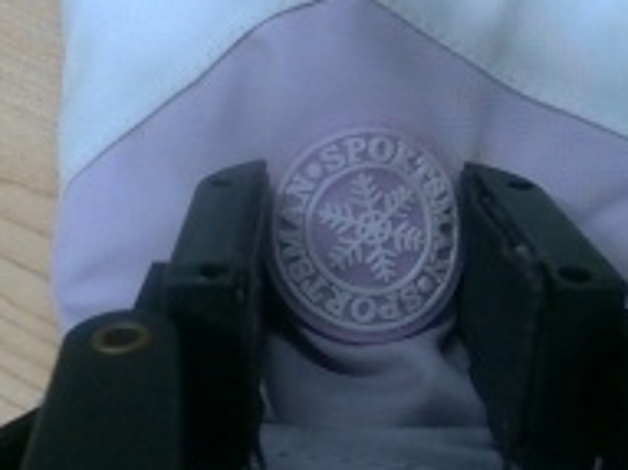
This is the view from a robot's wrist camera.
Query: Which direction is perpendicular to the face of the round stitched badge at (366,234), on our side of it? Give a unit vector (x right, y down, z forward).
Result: x=0.03, y=-0.18, z=-0.98
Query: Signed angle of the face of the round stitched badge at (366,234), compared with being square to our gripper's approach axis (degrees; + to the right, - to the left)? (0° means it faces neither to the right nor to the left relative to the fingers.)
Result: -1
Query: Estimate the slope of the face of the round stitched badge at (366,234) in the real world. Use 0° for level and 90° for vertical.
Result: 9°.
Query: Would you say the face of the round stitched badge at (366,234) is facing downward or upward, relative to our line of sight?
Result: Up.
